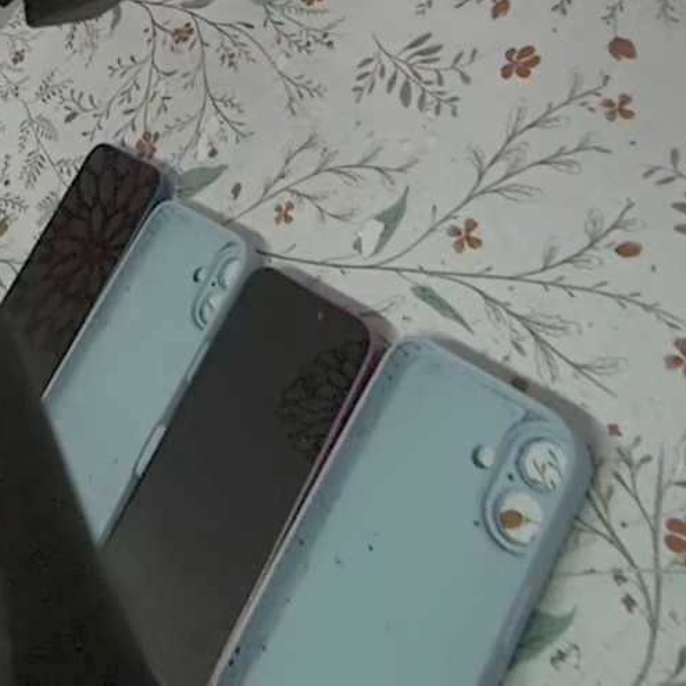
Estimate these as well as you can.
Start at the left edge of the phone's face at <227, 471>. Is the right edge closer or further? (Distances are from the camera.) Closer
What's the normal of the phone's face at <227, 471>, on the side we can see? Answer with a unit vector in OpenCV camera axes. (-0.49, -0.39, -0.78)
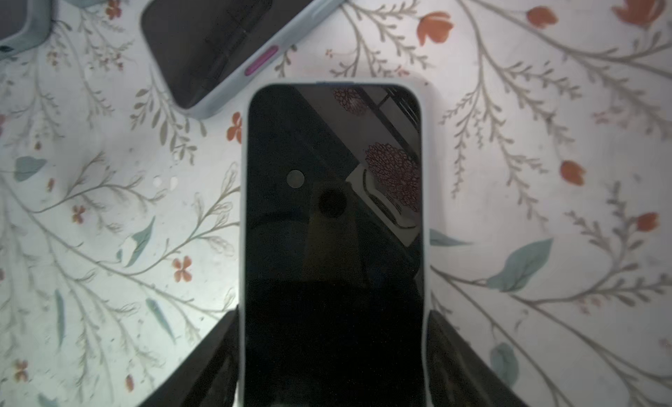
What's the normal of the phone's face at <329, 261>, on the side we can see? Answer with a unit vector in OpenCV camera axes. (-0.01, -0.03, -1.00)
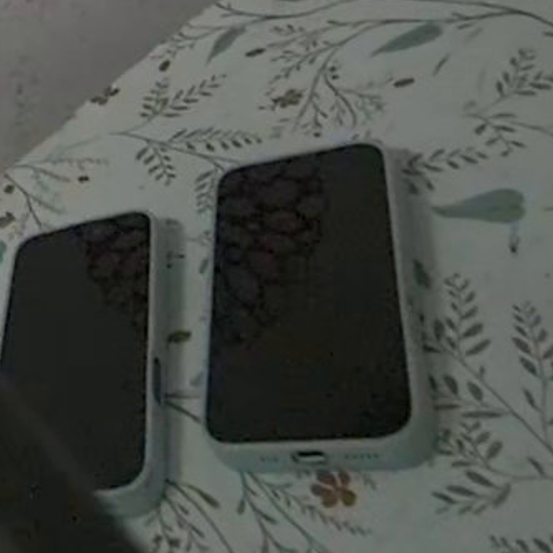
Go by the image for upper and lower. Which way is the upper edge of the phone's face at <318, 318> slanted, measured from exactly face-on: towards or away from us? Away
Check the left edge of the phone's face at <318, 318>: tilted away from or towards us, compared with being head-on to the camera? Away
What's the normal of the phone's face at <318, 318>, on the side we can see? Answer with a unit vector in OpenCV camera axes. (-0.41, -0.70, -0.58)
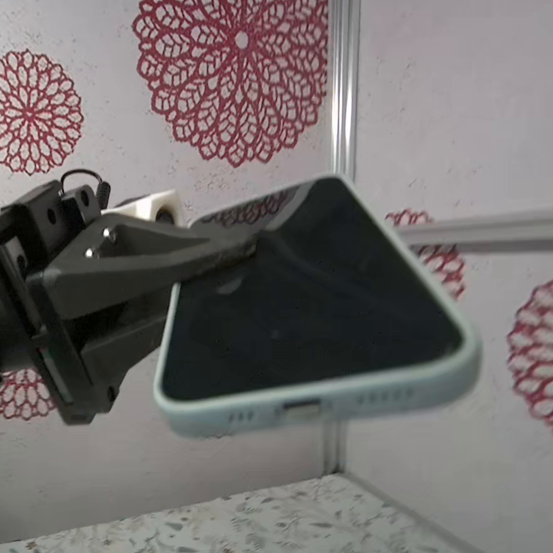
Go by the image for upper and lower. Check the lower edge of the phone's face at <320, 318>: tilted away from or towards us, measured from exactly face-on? Towards
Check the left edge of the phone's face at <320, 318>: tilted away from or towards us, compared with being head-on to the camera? Away
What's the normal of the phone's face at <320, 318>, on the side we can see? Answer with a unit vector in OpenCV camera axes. (-0.22, -0.87, -0.44)
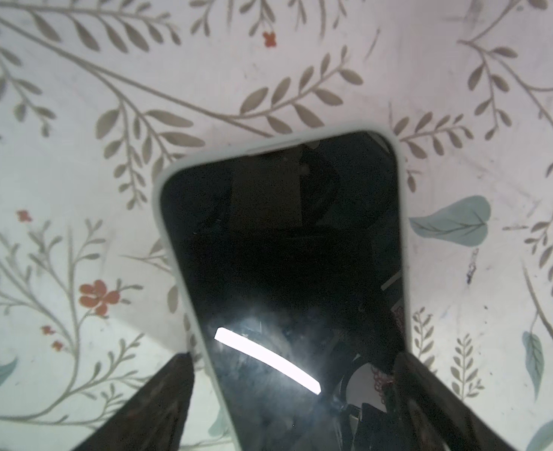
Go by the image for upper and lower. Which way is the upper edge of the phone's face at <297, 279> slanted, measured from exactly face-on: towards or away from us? Towards
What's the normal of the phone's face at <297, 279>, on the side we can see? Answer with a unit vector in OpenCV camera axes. (0.00, 0.23, -0.97)
